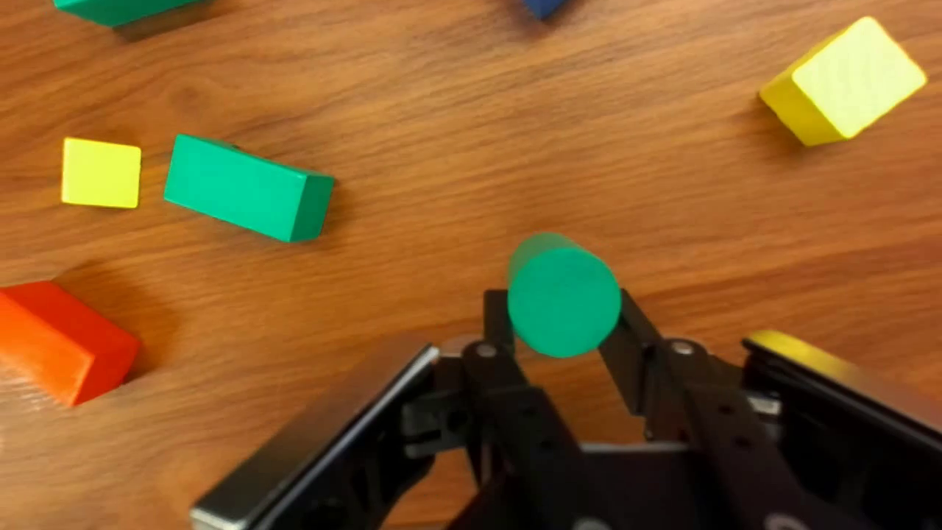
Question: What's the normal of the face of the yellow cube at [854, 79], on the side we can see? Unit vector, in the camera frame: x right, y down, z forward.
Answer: (-0.16, 0.14, -0.98)

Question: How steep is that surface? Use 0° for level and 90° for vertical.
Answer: 1°

